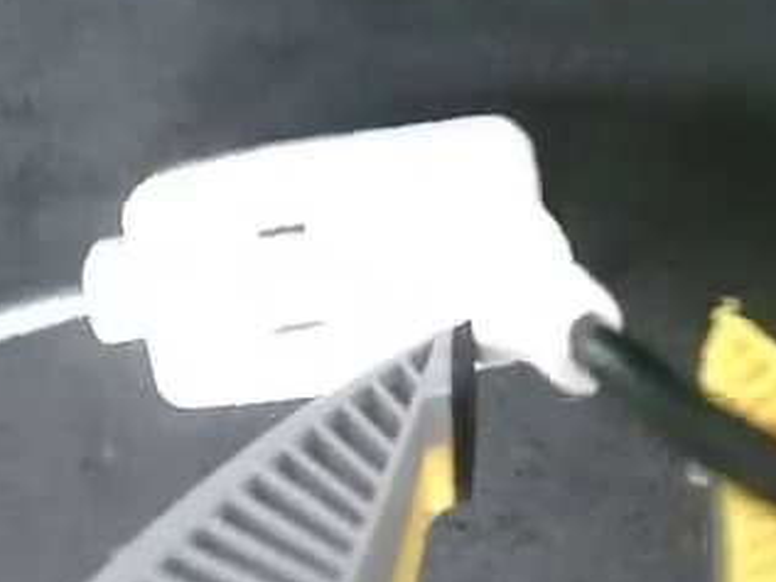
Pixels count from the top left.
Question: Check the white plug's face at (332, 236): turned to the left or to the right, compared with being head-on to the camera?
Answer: left

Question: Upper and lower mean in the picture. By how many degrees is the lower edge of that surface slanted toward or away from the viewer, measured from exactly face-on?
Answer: 7° toward

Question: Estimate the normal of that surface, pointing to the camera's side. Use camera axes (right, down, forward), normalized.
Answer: x=-0.19, y=-0.06, z=-0.98

